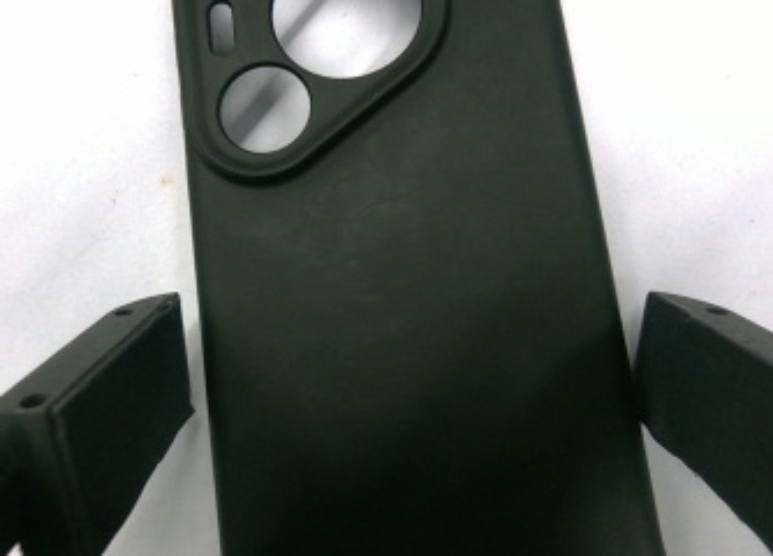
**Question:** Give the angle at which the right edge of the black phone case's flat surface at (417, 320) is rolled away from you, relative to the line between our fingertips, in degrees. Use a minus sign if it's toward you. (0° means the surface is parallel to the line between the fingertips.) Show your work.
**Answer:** Normal (right, down, forward): (-0.02, -0.09, -1.00)
Line between the fingertips: (1.00, 0.00, 0.04)
Result: -4

